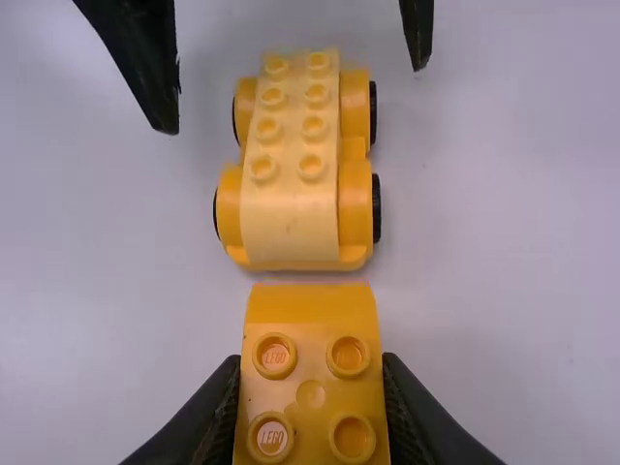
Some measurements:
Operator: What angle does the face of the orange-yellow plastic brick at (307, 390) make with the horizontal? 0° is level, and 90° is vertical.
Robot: 6°
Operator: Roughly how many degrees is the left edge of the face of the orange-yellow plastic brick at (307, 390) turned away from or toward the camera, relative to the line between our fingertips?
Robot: 1° away from the camera
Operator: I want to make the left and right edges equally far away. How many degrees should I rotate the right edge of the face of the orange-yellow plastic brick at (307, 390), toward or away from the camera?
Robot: Turn it 3° away from the camera
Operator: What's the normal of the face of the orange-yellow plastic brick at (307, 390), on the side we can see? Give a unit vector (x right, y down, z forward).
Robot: x=-0.04, y=-0.47, z=-0.88
